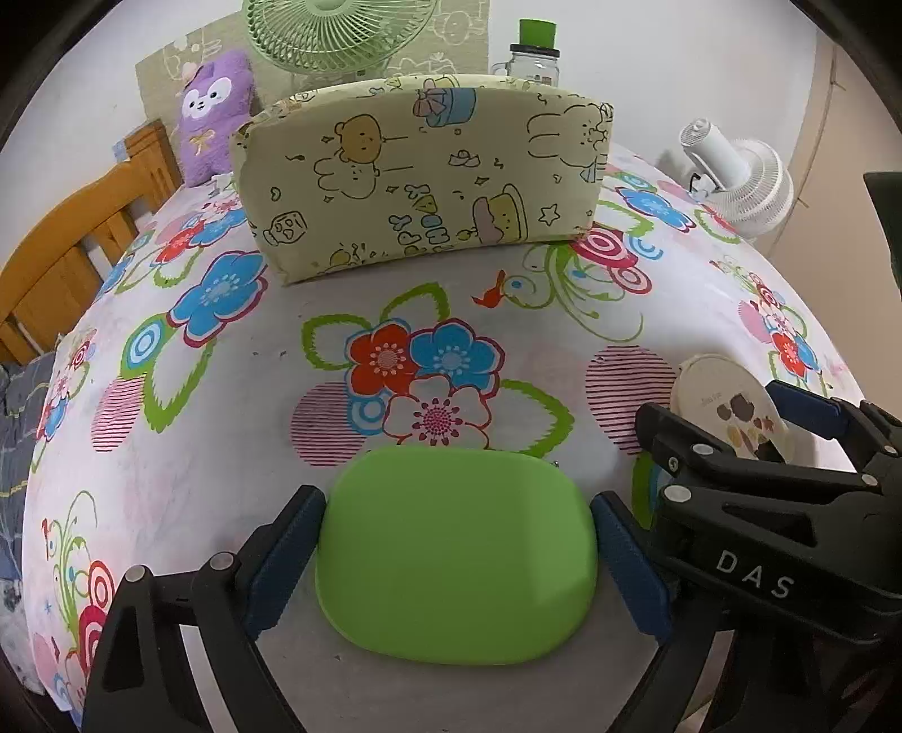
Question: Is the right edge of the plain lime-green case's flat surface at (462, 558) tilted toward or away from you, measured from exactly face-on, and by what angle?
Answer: away from me by 1 deg

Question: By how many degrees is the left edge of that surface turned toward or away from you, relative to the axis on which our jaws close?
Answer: away from me by 1 deg

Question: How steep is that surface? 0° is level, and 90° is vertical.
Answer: 3 deg

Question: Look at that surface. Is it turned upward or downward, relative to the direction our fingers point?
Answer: upward

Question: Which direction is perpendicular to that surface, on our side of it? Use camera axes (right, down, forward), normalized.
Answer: x=-0.01, y=-0.57, z=-0.82

